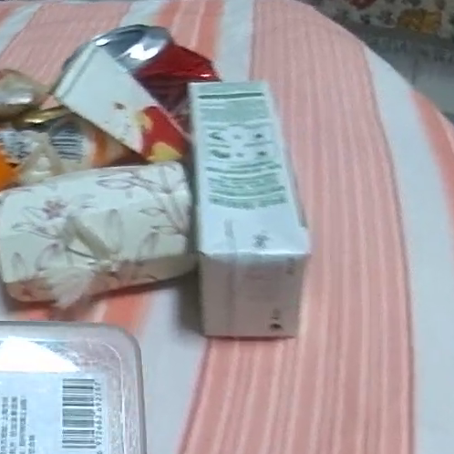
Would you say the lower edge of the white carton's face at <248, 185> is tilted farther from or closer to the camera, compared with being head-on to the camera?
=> closer
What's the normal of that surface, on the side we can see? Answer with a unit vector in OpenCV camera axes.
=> x=-0.01, y=-0.71, z=-0.71
